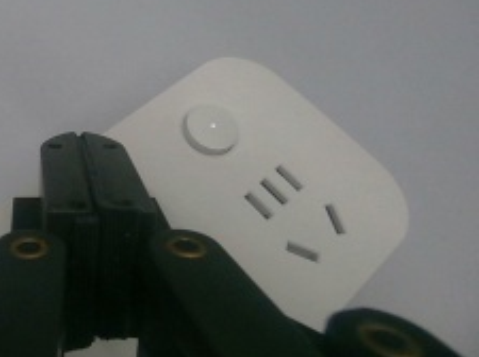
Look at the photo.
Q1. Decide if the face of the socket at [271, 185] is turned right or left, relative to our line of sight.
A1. right

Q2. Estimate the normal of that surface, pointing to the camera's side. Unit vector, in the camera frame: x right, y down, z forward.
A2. [0.43, -0.40, -0.81]

